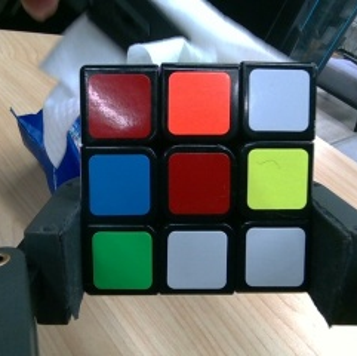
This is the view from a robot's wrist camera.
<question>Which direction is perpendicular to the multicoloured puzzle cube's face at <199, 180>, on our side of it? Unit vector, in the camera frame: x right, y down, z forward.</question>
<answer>(0.05, 0.09, -0.99)</answer>
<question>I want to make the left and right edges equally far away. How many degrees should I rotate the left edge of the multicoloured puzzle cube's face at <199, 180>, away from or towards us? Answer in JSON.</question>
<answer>{"turn": "away", "degrees": 7}</answer>
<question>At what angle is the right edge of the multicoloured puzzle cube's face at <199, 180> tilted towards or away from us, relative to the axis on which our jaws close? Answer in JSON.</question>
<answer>{"direction": "none", "degrees": 0}</answer>
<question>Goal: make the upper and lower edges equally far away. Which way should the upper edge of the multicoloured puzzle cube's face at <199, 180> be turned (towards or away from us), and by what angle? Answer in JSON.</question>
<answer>{"turn": "away", "degrees": 6}</answer>
